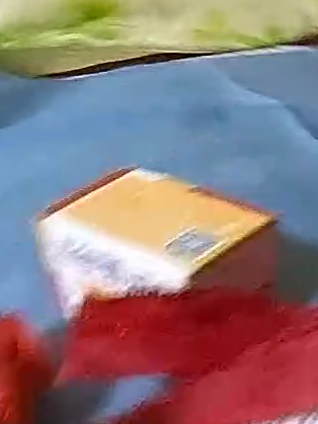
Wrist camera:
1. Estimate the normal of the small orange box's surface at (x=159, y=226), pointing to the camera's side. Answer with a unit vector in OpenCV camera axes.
x=-0.13, y=-0.87, z=-0.48
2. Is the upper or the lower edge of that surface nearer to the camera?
The lower edge
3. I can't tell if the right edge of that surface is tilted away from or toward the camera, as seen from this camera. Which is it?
Toward the camera
